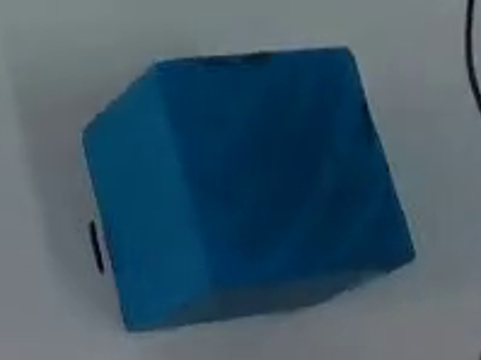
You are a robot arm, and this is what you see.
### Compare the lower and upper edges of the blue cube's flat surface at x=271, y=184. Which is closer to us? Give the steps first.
Normal (right, down, forward): x=0.37, y=-0.31, z=-0.87
Result: The lower edge.

